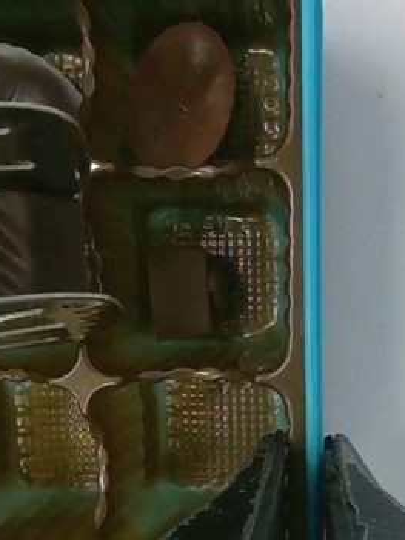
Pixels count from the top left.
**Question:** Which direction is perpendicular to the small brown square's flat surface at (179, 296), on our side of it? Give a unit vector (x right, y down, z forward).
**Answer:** (-0.17, 0.01, -0.98)

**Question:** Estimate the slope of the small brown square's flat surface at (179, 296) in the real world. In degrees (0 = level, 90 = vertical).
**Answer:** 4°.

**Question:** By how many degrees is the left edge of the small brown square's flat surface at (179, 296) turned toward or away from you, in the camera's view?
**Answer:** Away by 12°.

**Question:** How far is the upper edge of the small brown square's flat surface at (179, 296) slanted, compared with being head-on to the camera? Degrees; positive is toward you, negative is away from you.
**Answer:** 3

